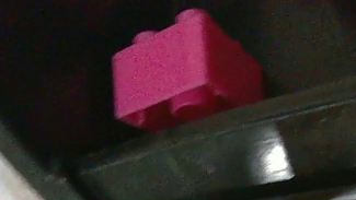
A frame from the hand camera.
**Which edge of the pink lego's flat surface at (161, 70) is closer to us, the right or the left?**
Right

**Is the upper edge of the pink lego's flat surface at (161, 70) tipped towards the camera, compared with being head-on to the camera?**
No

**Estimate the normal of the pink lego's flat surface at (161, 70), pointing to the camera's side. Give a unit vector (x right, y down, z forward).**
[-0.62, -0.36, -0.70]

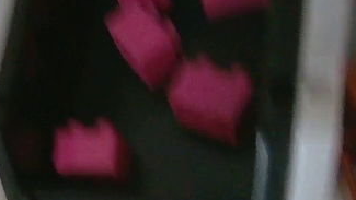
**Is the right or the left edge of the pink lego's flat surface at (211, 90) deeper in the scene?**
Left

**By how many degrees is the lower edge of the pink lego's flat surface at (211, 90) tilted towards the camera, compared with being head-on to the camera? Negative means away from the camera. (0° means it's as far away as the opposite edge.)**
23

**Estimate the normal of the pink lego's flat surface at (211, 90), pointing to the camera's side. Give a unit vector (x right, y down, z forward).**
[-0.24, -0.37, -0.90]

